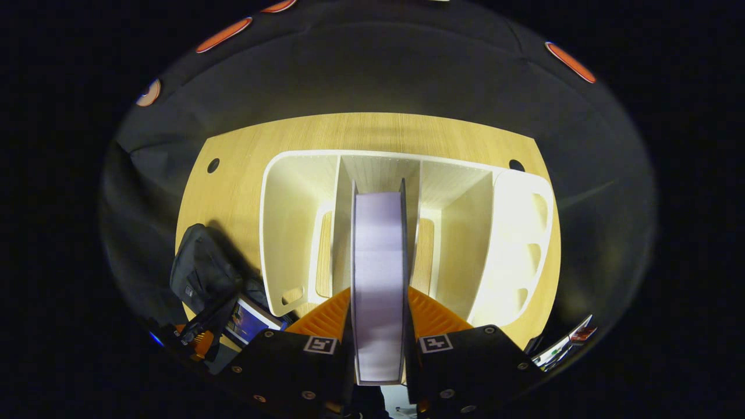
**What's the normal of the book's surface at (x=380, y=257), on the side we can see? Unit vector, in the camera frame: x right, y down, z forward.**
x=-0.04, y=-0.28, z=-0.96

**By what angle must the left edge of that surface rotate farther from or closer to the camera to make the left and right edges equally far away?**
0°

